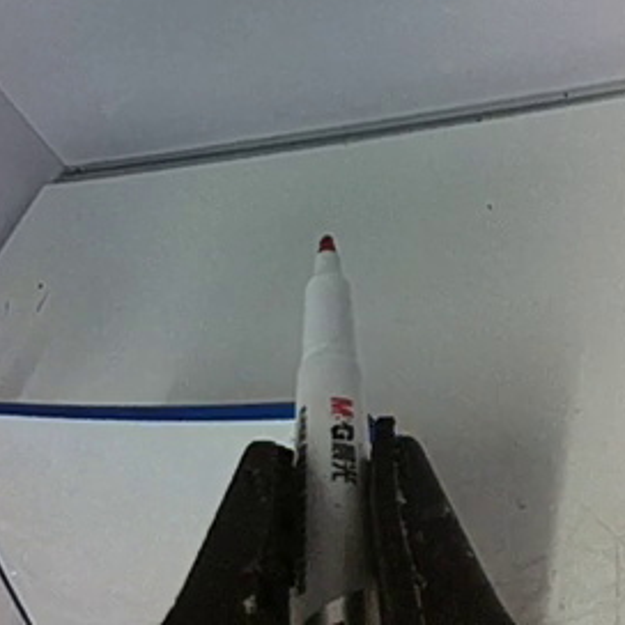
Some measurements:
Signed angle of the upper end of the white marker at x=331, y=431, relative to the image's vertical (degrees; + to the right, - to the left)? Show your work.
Ends: upper x=324, y=237; lower x=339, y=624
Result: -2
